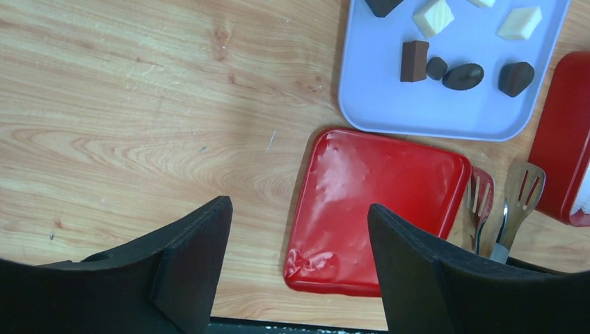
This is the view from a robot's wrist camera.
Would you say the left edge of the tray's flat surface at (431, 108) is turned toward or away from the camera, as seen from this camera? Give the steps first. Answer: Normal (right, down, forward): x=0.18, y=0.30, z=-0.94
Result: toward
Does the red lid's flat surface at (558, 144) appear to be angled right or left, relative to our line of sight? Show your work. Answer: Normal (right, down, forward): x=-0.98, y=0.01, z=-0.21
Result: left
